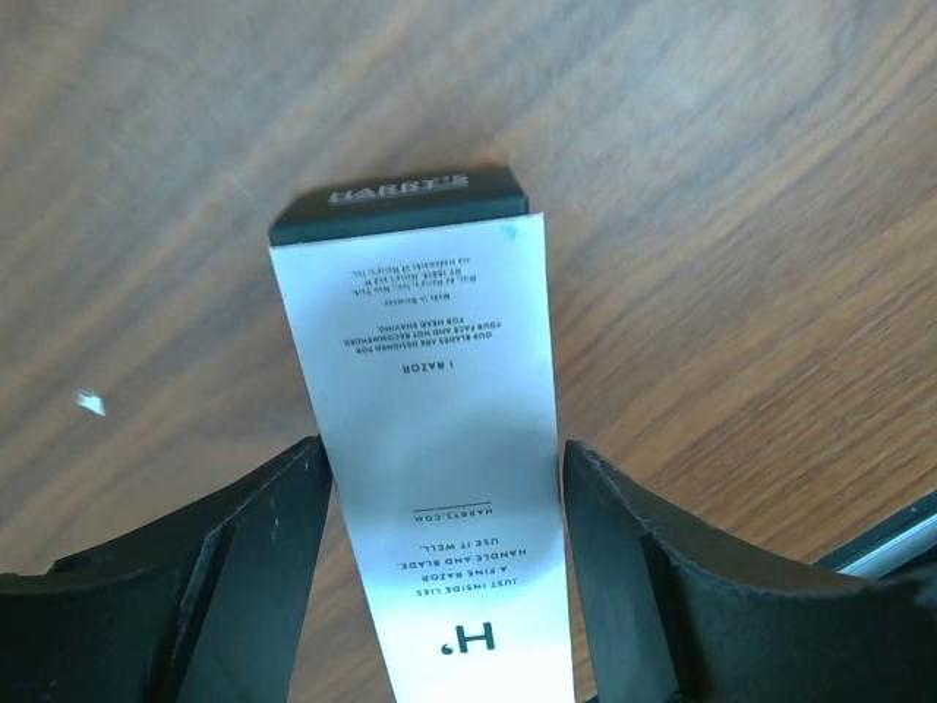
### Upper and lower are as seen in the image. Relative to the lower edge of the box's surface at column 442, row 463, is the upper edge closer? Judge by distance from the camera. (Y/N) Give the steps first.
Normal (right, down, forward): (0.01, 0.39, -0.92)
Result: Y

